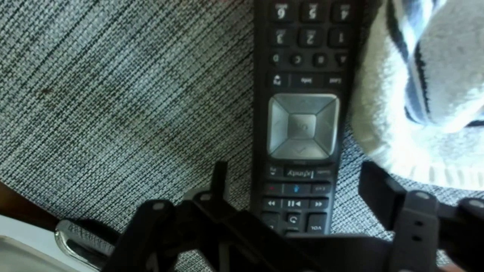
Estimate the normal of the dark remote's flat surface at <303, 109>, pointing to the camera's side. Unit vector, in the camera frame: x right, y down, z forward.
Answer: x=-0.04, y=0.35, z=-0.93
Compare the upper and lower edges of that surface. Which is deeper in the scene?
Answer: The lower edge
